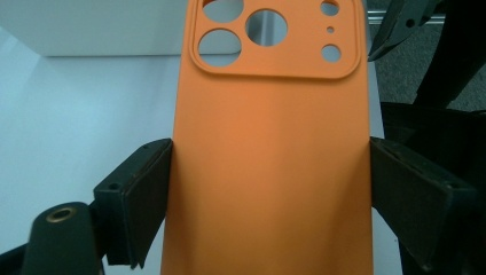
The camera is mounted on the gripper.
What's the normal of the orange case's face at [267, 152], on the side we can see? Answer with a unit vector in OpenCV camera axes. x=-0.02, y=-0.16, z=-0.99
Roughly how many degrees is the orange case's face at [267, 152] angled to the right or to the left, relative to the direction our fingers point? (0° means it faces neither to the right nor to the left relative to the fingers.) 1° to the left
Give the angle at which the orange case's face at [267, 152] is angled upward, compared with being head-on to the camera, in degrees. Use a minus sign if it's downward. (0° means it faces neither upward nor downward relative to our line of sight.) 6
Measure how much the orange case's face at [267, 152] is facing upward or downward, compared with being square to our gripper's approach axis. 28° upward
